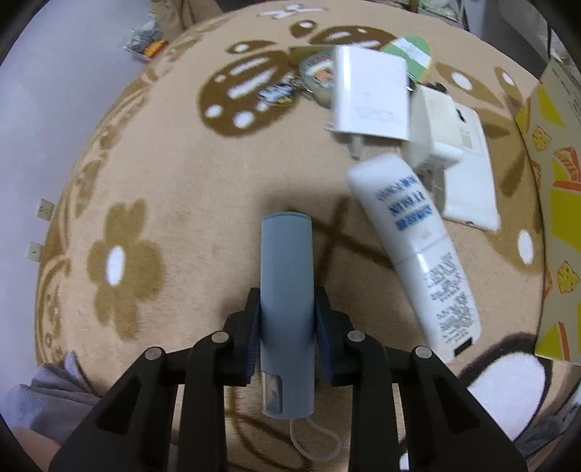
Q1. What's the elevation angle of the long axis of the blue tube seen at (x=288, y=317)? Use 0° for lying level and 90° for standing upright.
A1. 4 degrees

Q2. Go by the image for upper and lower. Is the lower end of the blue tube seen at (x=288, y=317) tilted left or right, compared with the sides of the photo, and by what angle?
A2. Right by 1 degree

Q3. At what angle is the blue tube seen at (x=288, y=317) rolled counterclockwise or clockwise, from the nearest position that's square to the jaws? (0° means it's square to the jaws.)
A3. Counterclockwise by 1 degree

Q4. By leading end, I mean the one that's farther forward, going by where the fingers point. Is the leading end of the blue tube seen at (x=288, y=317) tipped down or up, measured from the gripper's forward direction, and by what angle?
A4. Up by 58 degrees

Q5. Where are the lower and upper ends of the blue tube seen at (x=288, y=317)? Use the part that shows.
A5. (x=289, y=420) and (x=287, y=211)

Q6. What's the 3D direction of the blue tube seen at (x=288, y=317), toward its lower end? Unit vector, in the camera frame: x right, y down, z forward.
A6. [0.02, 0.95, -0.30]

